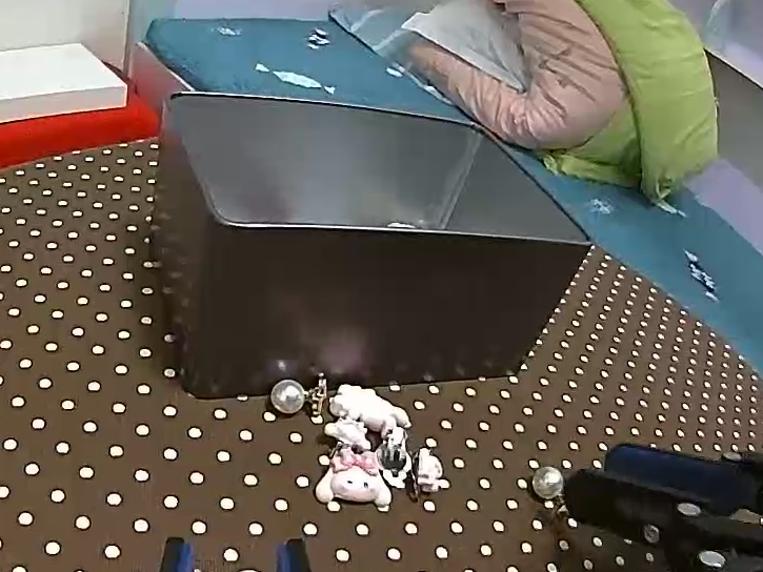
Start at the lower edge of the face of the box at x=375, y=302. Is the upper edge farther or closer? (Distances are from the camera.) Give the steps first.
Normal (right, down, forward): x=0.39, y=0.63, z=-0.67
Result: closer
